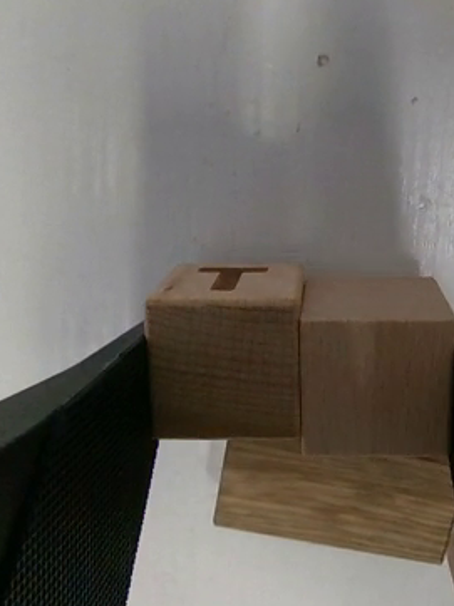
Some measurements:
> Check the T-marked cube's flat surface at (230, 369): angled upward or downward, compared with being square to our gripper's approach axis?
up
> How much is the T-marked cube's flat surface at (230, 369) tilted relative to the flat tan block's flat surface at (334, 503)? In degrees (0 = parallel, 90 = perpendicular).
3°
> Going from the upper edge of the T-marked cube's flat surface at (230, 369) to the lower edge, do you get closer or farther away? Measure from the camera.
farther away
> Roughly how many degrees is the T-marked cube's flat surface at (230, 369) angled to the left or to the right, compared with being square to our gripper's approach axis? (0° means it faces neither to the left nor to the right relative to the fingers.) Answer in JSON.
{"direction": "left", "degrees": 2}
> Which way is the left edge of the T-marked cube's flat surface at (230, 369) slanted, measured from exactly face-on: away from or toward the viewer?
away
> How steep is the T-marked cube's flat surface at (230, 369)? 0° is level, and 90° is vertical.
3°
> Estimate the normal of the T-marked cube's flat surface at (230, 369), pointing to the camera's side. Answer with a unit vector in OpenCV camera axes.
x=-0.19, y=0.28, z=-0.94
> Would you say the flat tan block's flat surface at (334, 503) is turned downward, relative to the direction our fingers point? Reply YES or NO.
NO
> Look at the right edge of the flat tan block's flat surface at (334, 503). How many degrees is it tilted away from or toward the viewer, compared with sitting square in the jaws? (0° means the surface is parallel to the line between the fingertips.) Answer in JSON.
{"direction": "none", "degrees": 0}
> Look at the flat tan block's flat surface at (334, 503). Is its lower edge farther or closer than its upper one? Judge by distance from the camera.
farther
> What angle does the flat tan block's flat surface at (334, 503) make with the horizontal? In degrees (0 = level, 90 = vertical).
1°
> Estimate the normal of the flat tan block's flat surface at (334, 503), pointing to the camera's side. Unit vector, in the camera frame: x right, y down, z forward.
x=-0.15, y=0.31, z=-0.94
